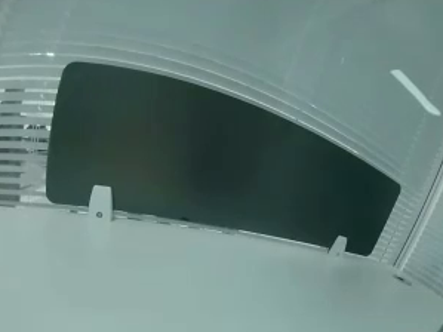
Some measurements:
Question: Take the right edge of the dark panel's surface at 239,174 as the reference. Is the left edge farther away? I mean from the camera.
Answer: no

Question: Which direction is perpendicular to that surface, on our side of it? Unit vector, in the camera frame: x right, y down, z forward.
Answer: [0.17, 0.08, -0.98]

